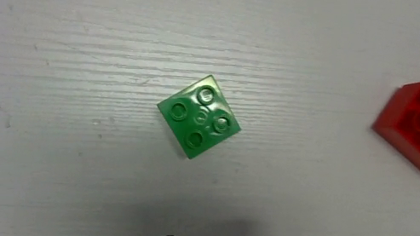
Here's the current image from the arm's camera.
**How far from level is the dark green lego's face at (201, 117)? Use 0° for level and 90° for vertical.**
5°

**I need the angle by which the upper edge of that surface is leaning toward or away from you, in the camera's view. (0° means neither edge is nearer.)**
2° toward me

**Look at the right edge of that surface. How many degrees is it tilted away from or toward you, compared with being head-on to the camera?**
2° away from me

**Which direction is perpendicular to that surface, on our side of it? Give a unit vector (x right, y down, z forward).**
x=0.05, y=0.04, z=-1.00

